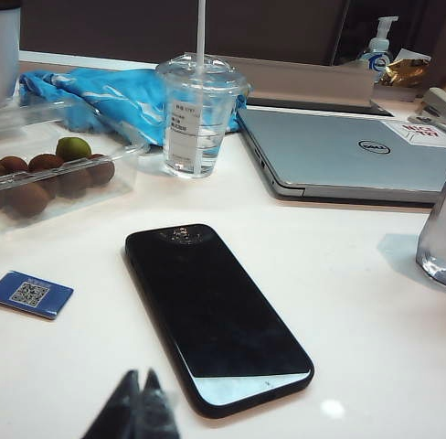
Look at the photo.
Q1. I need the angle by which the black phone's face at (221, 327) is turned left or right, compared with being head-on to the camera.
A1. 13° right

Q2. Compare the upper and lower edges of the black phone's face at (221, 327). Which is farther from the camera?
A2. the upper edge

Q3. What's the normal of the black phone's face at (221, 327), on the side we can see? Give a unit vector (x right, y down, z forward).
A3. x=0.17, y=-0.81, z=-0.56

